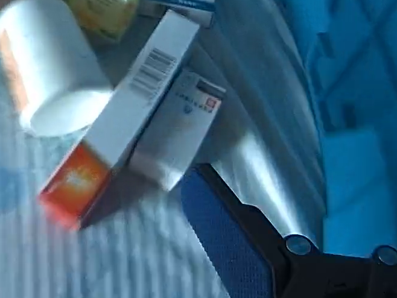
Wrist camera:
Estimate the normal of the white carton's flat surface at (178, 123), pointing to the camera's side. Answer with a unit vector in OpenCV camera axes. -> [0.44, -0.22, -0.87]
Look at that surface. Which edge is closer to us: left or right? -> the left edge
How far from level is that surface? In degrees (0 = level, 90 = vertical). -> 12°
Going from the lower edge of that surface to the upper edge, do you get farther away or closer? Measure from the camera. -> farther away
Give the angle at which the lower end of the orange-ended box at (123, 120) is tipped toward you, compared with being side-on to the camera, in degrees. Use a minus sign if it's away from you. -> 26
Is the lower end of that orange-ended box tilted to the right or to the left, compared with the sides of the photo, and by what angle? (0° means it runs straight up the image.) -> 33° to the left
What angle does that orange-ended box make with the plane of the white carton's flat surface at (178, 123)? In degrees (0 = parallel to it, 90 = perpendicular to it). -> 0°
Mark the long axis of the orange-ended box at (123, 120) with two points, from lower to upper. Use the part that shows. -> (53, 219) and (185, 17)
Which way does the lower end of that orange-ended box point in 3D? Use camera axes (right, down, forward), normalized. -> [-0.41, 0.81, -0.42]
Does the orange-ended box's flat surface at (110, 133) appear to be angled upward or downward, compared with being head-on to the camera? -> upward
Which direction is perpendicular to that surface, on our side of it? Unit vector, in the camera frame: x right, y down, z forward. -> [0.31, -0.31, -0.90]
